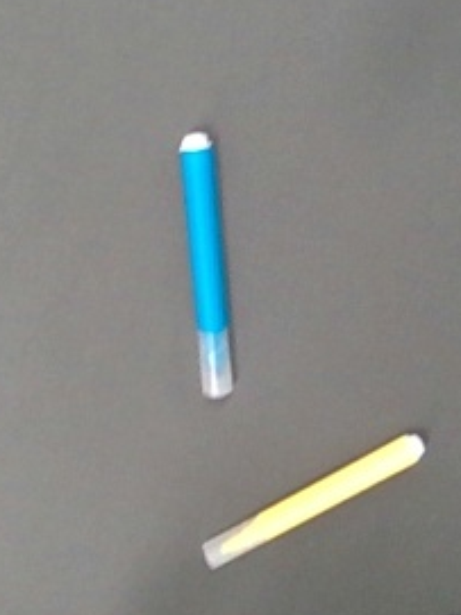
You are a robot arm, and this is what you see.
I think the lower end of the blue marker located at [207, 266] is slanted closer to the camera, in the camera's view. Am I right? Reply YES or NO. NO
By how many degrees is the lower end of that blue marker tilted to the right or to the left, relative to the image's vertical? 5° to the right
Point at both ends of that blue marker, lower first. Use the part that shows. [220, 398] and [195, 132]
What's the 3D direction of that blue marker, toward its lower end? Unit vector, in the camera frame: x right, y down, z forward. x=0.08, y=0.96, z=0.26
